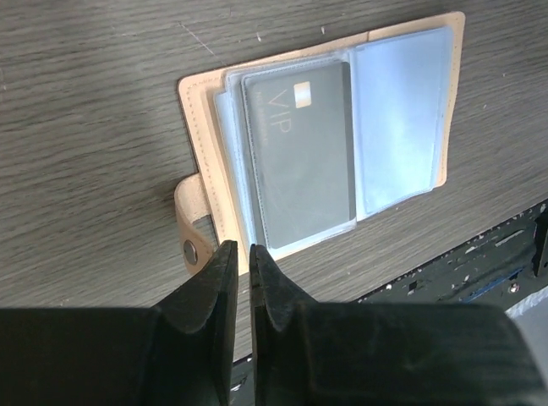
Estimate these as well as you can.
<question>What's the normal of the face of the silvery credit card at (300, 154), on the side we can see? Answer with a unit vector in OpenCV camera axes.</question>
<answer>x=0.43, y=0.32, z=-0.84</answer>
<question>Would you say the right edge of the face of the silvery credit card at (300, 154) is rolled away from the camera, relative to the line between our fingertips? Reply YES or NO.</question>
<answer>YES</answer>
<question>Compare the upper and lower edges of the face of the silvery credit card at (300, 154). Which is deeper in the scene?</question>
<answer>Lower</answer>
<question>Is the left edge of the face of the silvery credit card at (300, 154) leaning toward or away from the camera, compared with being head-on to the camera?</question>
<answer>Toward</answer>
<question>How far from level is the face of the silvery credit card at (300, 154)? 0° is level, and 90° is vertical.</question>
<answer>4°</answer>
